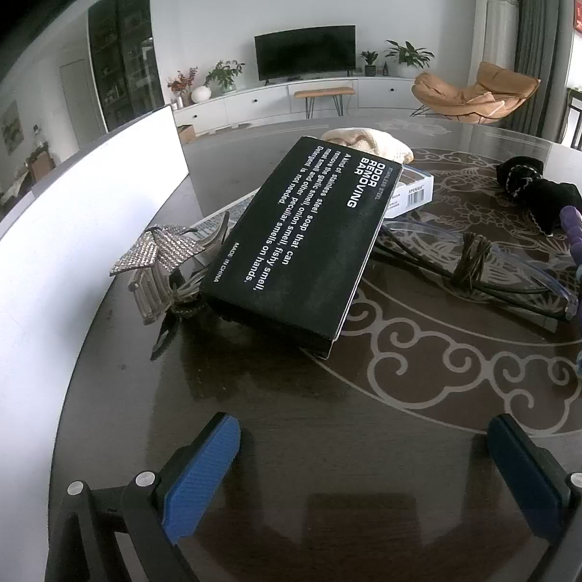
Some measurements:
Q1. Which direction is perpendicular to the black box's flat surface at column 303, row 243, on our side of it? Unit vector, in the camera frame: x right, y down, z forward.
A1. [-0.11, -0.40, -0.91]

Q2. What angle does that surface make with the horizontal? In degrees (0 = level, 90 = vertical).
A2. 21°

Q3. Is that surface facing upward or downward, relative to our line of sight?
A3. up

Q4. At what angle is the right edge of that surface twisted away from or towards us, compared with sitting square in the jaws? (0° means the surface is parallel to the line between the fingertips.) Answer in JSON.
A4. {"direction": "away", "degrees": 6}

